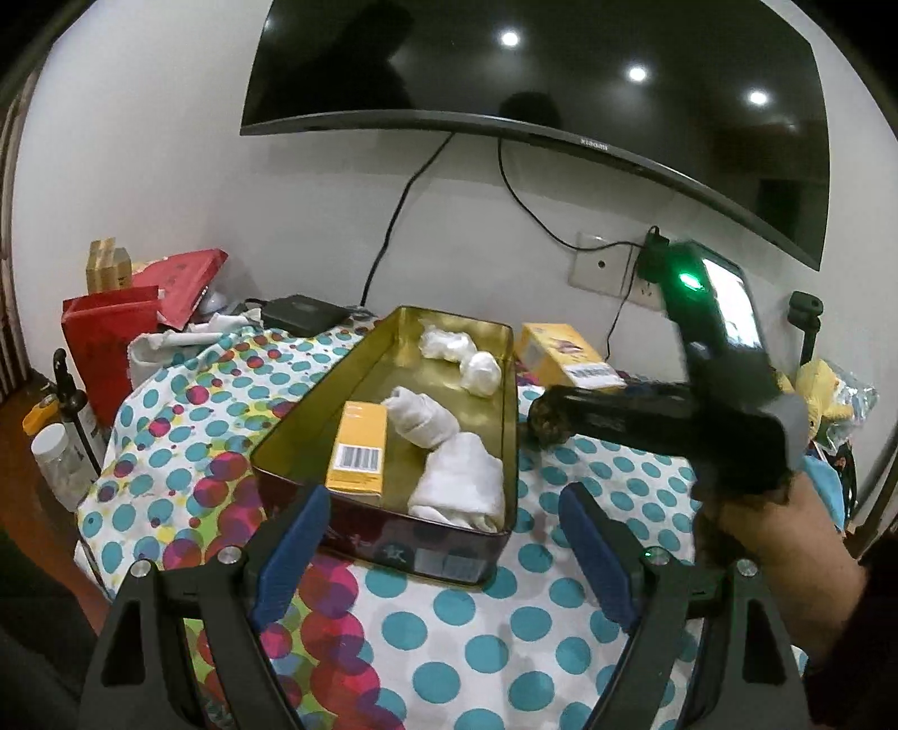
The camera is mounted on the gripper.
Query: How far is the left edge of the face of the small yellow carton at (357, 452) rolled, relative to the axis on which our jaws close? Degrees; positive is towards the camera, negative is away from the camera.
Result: 9
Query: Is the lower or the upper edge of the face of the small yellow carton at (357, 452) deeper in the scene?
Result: Upper.
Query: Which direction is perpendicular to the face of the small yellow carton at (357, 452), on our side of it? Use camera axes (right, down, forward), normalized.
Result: (0.17, -0.90, -0.41)
